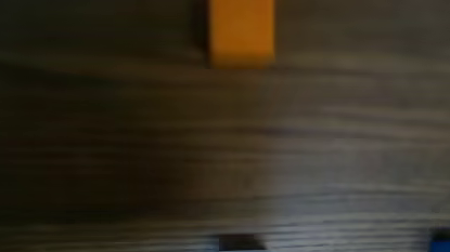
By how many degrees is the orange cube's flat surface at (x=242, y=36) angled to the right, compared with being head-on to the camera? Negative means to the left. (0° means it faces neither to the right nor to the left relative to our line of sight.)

6

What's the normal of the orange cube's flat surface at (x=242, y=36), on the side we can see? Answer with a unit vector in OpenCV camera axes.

(0.05, -0.02, -1.00)

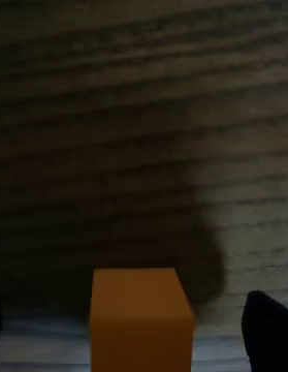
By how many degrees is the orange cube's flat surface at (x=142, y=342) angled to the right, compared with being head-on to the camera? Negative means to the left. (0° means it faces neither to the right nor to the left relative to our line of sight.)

4

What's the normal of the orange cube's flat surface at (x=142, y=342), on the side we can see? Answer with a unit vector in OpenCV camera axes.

(0.06, 0.16, -0.99)

